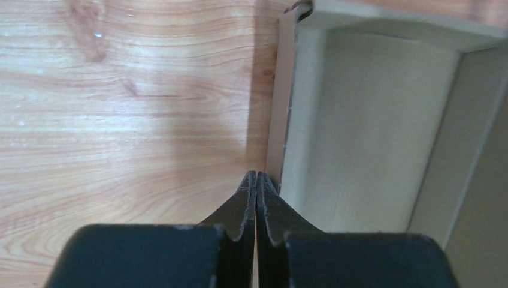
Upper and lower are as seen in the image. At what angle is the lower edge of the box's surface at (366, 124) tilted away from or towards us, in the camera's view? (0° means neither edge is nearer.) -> 16 degrees away
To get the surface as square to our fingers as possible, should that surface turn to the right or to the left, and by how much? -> turn it 14 degrees left
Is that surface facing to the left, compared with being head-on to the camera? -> nope
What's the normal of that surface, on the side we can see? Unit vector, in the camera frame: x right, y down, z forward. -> x=0.20, y=0.29, z=-0.94
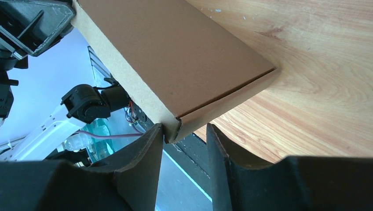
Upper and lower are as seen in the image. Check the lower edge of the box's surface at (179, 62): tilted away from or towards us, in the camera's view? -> towards
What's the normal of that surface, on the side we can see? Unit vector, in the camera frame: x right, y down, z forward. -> x=0.20, y=-0.60, z=-0.77
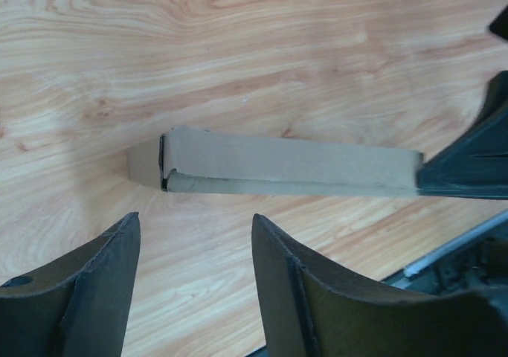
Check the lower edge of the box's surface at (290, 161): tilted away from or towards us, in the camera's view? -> towards
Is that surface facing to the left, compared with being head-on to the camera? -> nope
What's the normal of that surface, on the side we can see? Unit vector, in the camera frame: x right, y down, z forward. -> x=0.52, y=-0.19, z=-0.84
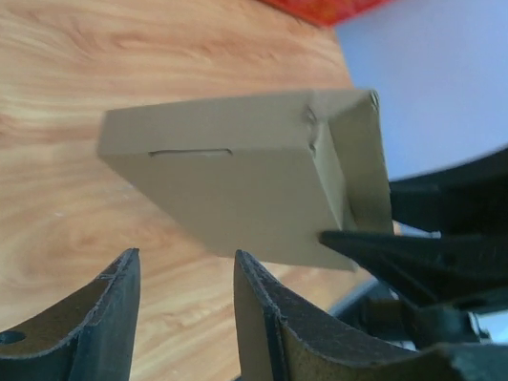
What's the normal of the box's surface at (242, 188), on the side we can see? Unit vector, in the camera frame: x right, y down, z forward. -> x=-0.23, y=0.88, z=-0.42
